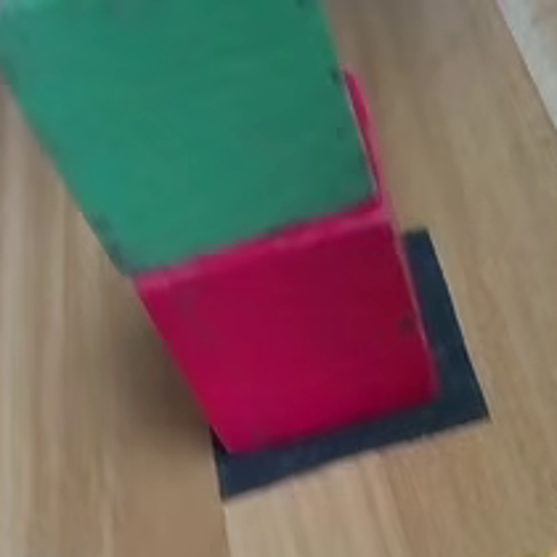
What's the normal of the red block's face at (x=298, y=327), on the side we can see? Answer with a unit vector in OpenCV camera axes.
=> [0.07, 0.61, -0.79]
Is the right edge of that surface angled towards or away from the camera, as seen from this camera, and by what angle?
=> 6° away from the camera.
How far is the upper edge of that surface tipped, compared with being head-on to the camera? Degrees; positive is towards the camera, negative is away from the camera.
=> 40
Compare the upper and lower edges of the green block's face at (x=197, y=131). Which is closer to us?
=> The upper edge.
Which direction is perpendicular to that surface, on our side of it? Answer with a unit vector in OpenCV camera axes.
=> [0.09, 0.61, -0.79]
